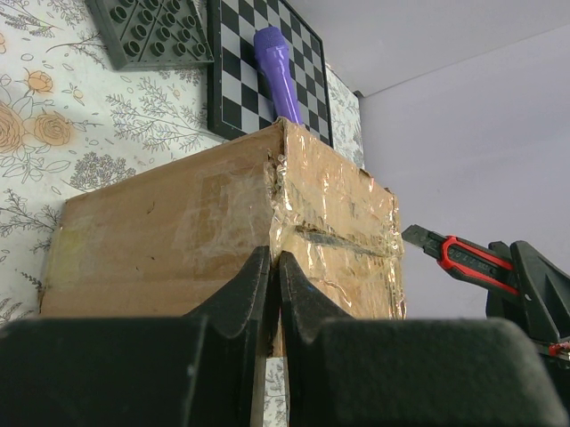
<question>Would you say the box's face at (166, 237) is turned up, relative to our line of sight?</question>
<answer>yes</answer>
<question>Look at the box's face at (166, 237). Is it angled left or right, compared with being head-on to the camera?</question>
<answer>left</answer>
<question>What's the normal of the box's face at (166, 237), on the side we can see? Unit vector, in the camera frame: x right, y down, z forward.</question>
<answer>[-0.57, -0.29, -0.77]</answer>
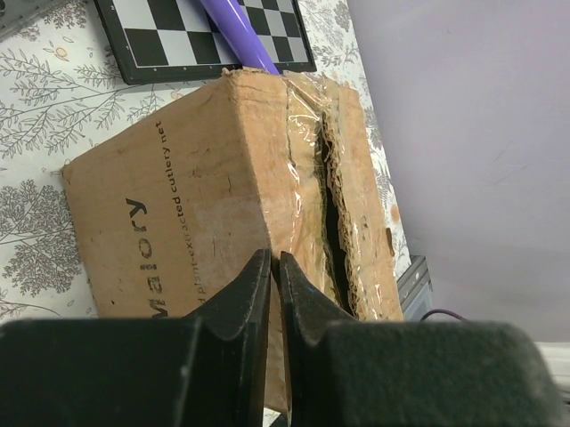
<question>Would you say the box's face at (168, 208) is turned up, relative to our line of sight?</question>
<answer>no</answer>
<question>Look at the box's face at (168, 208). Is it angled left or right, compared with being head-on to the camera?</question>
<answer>left</answer>
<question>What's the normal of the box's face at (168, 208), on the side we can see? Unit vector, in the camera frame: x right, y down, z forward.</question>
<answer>[-0.62, 0.22, -0.75]</answer>
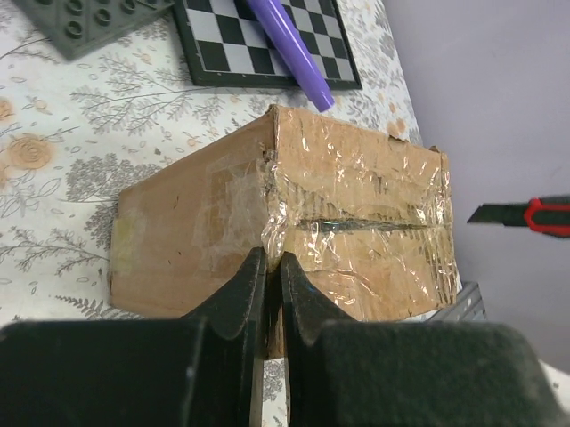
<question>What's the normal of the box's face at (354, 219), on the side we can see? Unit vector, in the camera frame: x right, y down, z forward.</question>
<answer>[0.65, -0.14, -0.75]</answer>
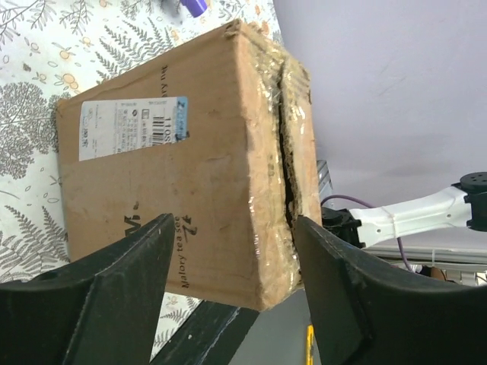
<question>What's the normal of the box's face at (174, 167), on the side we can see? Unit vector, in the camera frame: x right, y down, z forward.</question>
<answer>[-0.55, 0.06, -0.83]</answer>
